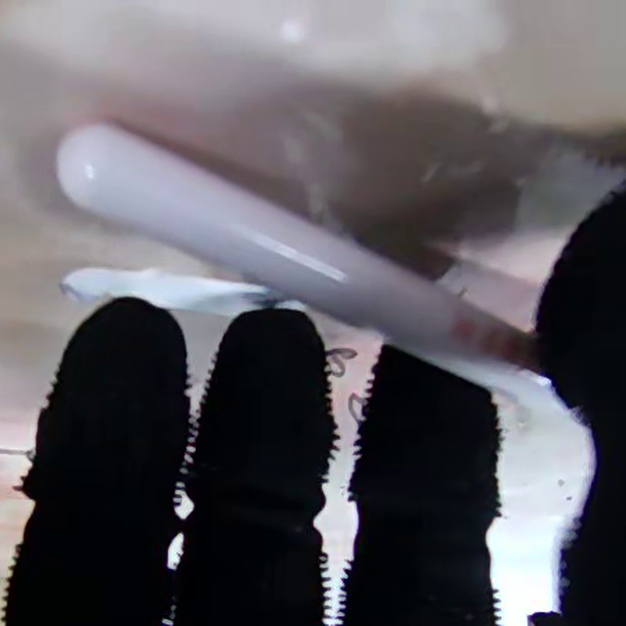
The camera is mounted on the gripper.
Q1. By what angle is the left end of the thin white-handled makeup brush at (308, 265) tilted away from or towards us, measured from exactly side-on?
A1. Towards by 29 deg.

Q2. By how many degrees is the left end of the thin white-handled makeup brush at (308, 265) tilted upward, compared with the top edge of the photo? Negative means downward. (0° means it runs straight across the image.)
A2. 26

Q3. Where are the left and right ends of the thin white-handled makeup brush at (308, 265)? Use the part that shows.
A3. (60, 143) and (550, 386)

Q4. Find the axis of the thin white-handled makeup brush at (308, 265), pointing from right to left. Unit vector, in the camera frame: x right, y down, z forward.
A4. x=-0.80, y=-0.37, z=-0.46

